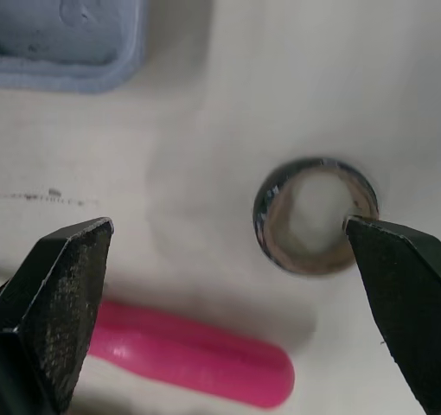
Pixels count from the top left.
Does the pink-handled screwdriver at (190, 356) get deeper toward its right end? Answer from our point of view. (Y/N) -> Y
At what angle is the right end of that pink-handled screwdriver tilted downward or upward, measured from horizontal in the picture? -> 17 degrees down
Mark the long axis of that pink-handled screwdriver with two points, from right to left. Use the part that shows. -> (293, 386) and (92, 326)
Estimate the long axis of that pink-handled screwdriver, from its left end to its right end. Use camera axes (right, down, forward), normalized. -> [0.93, 0.32, 0.15]
